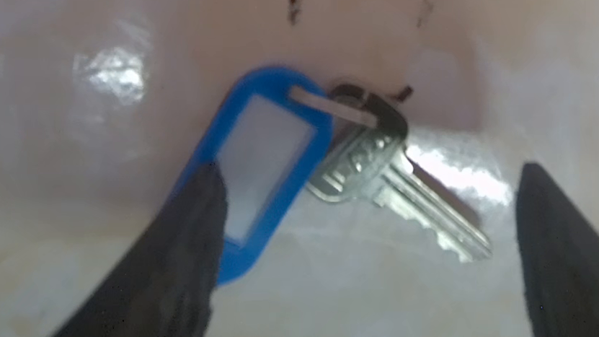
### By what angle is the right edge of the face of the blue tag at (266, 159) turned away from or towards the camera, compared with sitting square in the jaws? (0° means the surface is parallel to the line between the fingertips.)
Away by 8 deg

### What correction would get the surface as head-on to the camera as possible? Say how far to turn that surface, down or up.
Turn it up by 36 deg

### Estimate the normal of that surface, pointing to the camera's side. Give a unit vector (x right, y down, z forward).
x=0.04, y=0.60, z=-0.80

